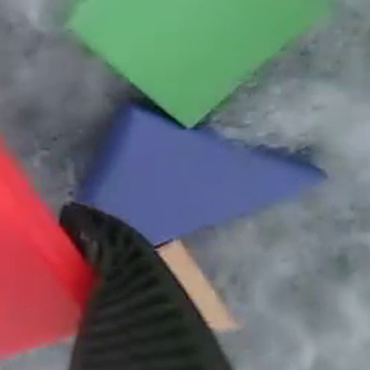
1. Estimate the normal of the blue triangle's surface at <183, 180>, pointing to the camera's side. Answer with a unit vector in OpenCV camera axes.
(0.29, 0.52, -0.81)
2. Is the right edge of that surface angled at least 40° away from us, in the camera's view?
no
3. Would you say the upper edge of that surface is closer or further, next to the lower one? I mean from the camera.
closer
